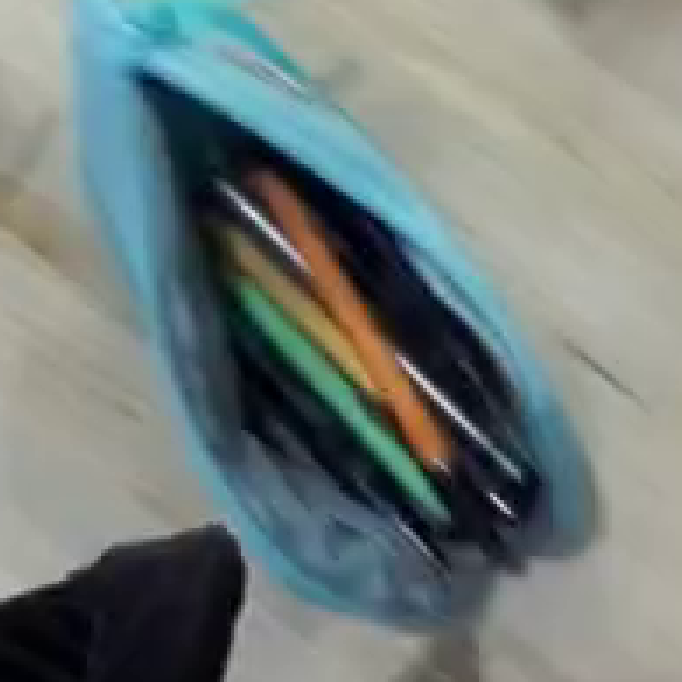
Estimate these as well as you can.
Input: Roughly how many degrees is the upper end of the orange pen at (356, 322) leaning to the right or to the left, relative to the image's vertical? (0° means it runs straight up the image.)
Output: 31° left
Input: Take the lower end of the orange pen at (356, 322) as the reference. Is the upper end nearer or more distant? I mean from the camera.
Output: More distant
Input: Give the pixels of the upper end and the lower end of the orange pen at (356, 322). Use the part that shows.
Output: (264, 166) and (444, 471)
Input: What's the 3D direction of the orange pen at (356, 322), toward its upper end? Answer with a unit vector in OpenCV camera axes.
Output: (-0.48, -0.83, 0.30)
